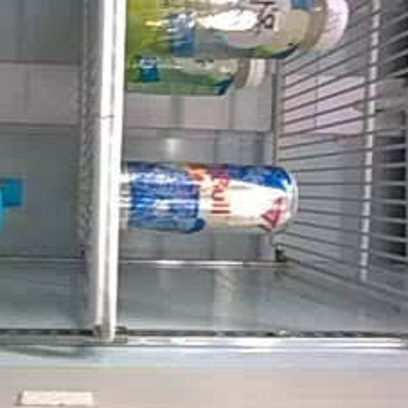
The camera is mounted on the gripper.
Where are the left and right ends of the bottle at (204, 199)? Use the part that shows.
(121, 198) and (297, 201)

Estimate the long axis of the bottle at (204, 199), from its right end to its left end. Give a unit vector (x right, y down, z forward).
(-0.95, -0.01, -0.33)

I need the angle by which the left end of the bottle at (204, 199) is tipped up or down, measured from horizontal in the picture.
Up by 1°

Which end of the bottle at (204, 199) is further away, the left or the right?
The right end

